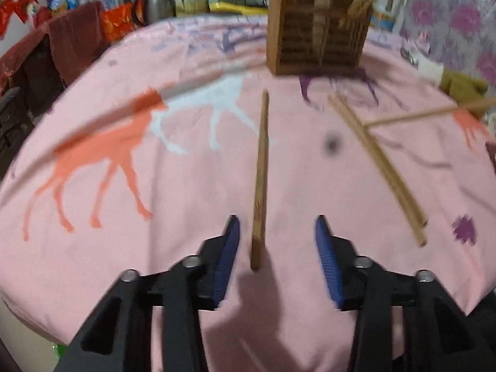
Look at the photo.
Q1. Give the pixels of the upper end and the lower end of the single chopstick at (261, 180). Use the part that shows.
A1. (266, 89) and (257, 271)

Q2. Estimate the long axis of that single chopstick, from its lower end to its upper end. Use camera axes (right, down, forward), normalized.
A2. (0.08, -0.80, 0.59)

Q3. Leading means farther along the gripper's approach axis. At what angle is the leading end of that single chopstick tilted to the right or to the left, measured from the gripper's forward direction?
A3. To the left by 1 degree.

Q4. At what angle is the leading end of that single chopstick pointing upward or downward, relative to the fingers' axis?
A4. Upward by 33 degrees.

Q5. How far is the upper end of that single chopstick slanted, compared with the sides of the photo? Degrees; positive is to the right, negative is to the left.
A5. 3

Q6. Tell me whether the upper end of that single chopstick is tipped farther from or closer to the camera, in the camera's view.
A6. Farther from the camera.

